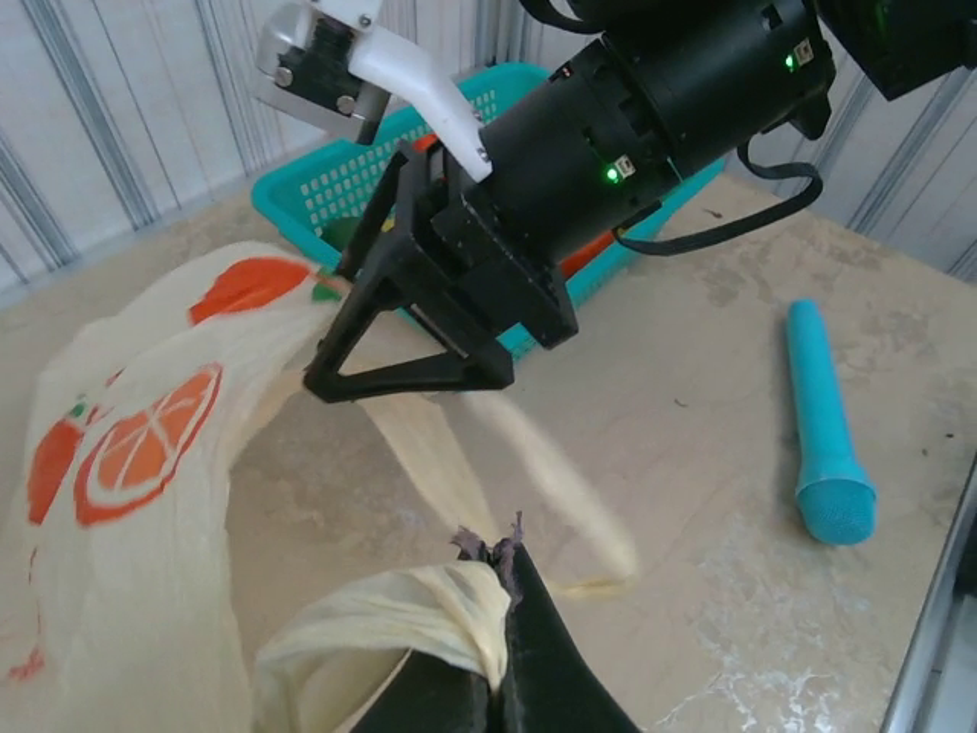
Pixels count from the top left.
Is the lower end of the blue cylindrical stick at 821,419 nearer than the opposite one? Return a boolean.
True

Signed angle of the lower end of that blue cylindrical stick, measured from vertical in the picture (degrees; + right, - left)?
11

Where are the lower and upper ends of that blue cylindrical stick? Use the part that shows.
846,545 and 797,300

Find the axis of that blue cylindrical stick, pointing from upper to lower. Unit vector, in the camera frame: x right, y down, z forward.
x=-0.24, y=0.69, z=-0.69

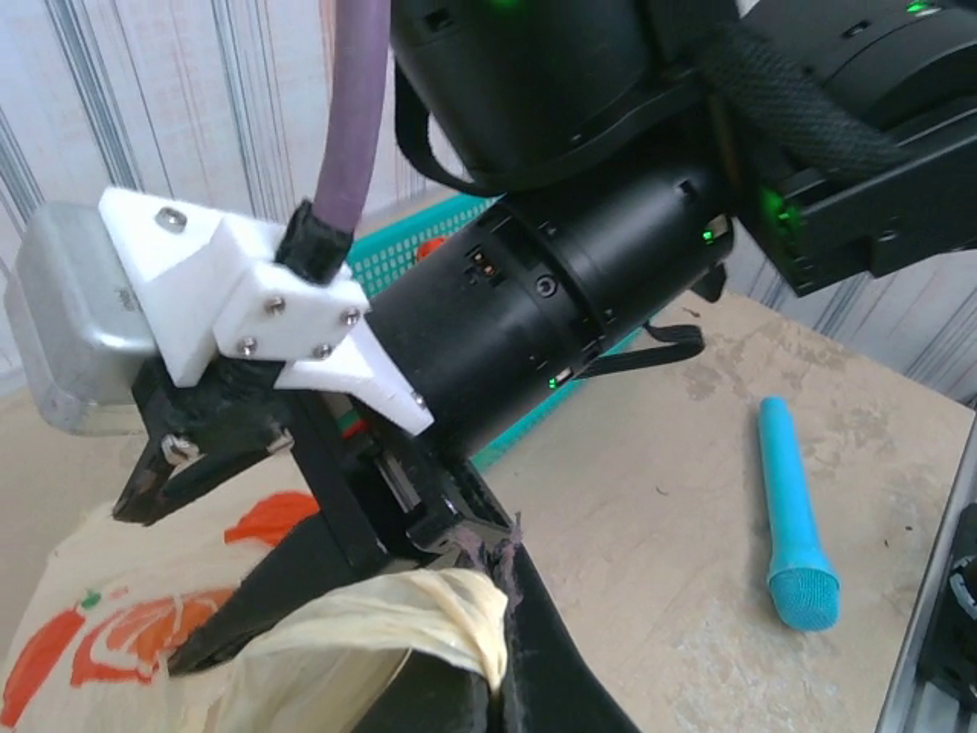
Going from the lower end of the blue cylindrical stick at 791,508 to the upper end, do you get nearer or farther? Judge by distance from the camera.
Farther

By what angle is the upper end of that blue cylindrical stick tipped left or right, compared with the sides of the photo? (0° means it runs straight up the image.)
Left by 10 degrees

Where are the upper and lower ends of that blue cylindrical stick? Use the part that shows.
771,397 and 813,630

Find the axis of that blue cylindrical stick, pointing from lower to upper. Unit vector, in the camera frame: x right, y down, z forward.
x=0.24, y=-0.60, z=0.76

